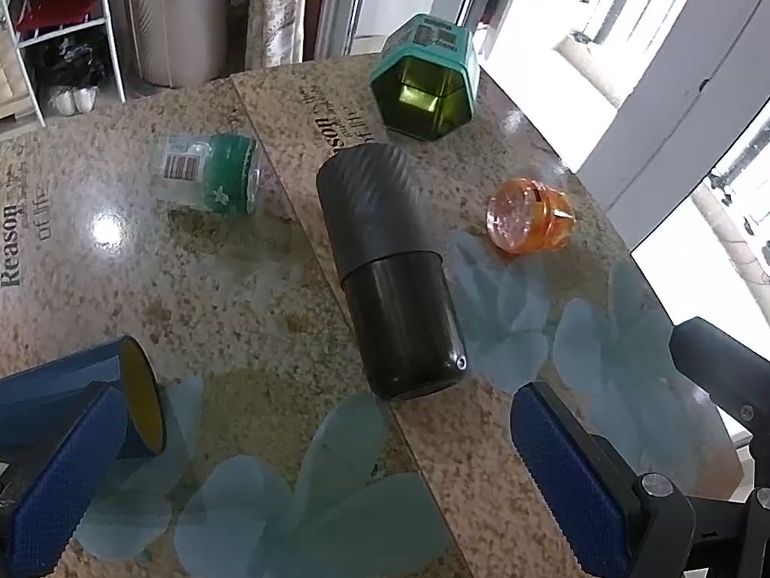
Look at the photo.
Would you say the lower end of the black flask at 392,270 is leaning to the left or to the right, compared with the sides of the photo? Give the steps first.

Ends: lower 416,396; upper 364,144
Result: right

